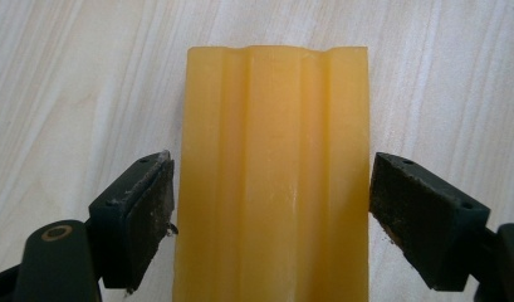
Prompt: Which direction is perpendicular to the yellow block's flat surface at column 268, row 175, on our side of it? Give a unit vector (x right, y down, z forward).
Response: (-0.04, -0.11, -0.99)

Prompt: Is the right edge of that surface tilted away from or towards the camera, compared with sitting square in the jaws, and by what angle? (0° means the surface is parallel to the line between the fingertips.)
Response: Towards the camera by 4 deg.

